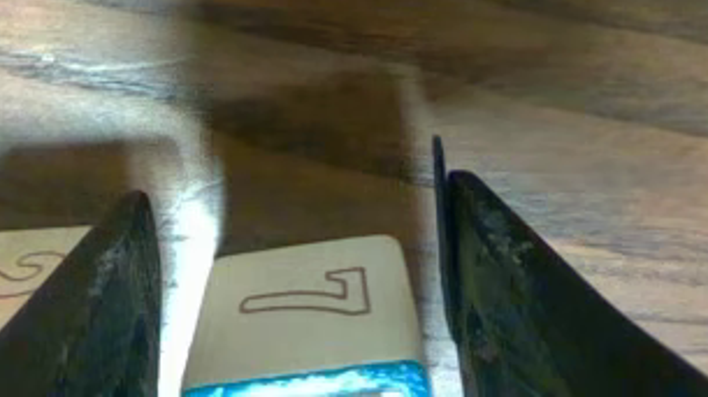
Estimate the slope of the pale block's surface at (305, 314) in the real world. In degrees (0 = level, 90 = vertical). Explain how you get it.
Normal (right, down, forward): x=-0.11, y=-0.89, z=-0.45
Up: x=0.04, y=0.41, z=-0.91
Result: 88 degrees

